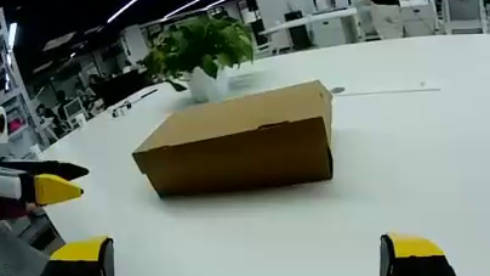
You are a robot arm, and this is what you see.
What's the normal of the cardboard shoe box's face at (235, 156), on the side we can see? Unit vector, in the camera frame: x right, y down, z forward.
(-0.22, 0.52, -0.82)
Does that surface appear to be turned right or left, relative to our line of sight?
Left
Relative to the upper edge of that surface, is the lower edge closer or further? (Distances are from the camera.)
Further
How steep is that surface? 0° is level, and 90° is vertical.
88 degrees
